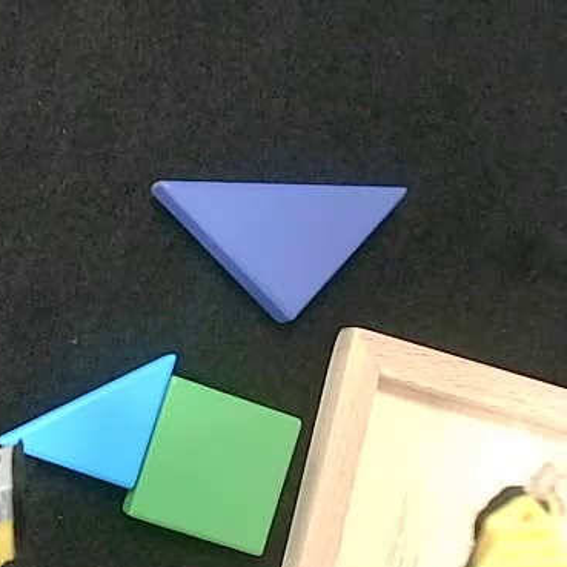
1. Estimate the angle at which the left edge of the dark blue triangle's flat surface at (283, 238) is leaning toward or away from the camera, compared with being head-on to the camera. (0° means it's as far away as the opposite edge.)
25 degrees toward
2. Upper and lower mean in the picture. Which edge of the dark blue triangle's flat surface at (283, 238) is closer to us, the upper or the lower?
lower
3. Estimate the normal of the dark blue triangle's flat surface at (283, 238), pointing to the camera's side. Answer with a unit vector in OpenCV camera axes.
x=0.41, y=-0.14, z=-0.90
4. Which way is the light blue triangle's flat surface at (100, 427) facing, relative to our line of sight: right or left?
right
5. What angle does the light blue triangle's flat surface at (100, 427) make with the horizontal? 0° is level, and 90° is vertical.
0 degrees
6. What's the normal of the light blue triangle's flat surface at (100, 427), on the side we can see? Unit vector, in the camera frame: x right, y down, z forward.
x=0.43, y=-0.13, z=-0.89
